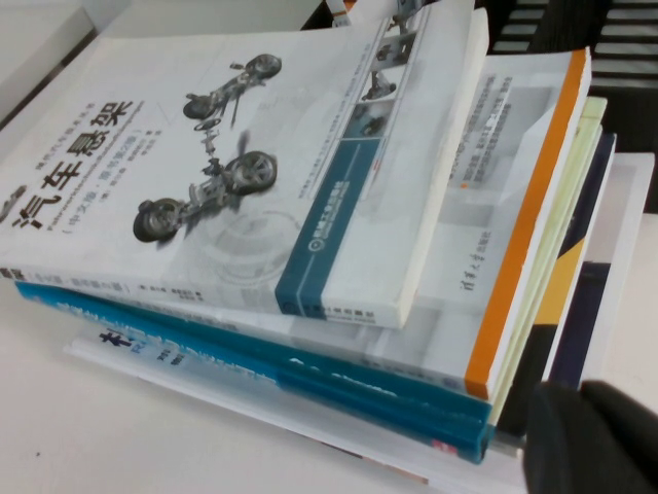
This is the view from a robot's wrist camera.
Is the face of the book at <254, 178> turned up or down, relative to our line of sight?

Up.

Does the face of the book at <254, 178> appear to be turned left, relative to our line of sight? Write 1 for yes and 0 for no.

1

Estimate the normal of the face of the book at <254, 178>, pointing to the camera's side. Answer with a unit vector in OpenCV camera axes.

x=-0.28, y=-0.63, z=-0.72

